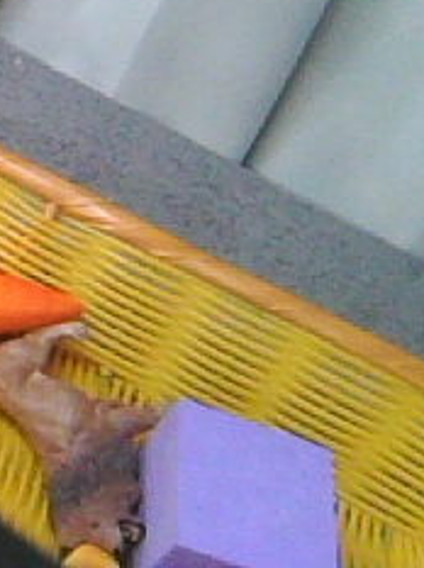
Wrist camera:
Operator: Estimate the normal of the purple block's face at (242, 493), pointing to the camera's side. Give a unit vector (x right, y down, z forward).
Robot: x=0.36, y=-0.53, z=-0.77
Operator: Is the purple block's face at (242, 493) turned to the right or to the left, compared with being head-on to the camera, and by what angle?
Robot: Right by 24 degrees
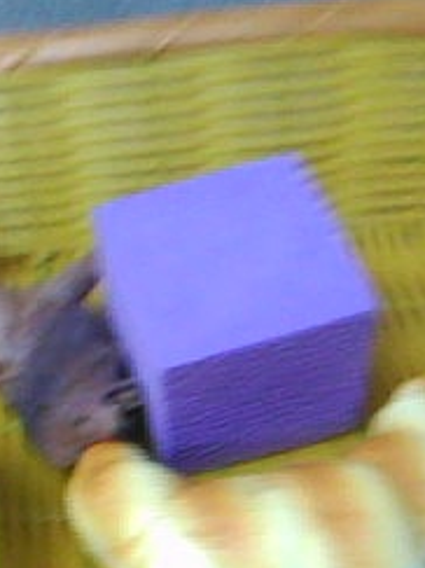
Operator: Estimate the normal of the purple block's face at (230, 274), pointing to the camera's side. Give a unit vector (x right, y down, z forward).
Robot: x=-0.03, y=-0.66, z=-0.75
